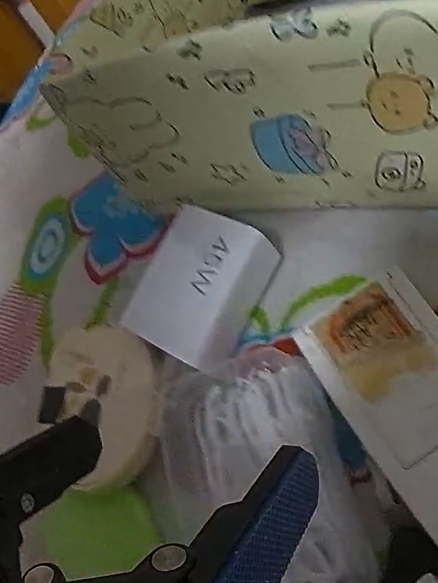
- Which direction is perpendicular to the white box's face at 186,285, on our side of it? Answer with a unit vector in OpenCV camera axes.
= (-0.50, -0.37, -0.78)
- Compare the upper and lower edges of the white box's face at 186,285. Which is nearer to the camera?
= The lower edge
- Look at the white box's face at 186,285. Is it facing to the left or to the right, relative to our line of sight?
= To the left
